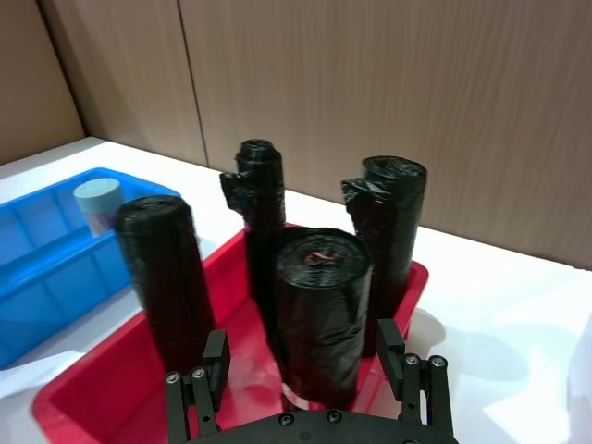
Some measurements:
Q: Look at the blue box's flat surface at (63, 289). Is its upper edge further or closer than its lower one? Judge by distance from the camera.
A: Closer.
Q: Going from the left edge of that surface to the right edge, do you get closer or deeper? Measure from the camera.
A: Deeper.
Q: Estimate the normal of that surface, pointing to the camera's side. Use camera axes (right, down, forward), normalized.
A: [0.84, 0.32, -0.43]
